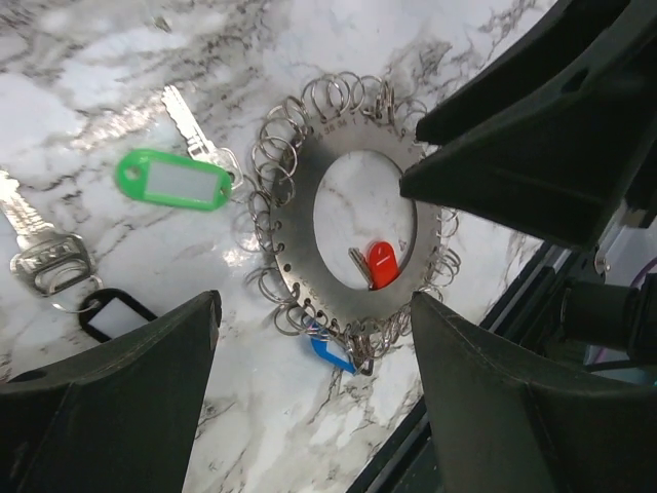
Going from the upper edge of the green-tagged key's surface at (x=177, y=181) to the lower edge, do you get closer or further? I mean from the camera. further
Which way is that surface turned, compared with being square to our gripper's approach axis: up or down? up
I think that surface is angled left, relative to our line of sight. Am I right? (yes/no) no
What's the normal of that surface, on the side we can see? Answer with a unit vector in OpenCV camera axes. (0.51, 0.29, -0.81)
